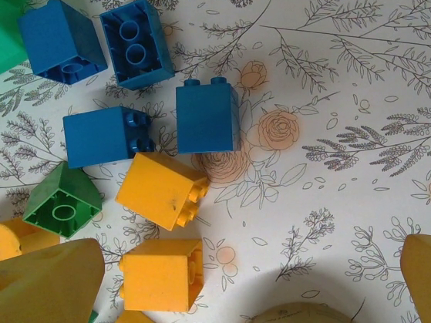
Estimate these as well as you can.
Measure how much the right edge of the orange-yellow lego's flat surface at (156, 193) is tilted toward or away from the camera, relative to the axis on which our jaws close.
toward the camera by 6 degrees
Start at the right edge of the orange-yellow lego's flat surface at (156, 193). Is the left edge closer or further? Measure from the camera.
further
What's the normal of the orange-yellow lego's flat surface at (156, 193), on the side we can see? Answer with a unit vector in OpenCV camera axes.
x=-0.21, y=0.04, z=-0.98
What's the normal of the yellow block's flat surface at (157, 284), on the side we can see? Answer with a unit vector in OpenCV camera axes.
x=-0.23, y=0.06, z=-0.97
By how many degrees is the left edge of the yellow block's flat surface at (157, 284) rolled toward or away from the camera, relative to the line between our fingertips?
away from the camera by 7 degrees
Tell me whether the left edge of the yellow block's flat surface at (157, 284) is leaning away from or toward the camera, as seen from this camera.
away from the camera
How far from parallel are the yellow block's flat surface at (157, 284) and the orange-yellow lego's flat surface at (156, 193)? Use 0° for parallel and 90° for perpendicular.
1 degree
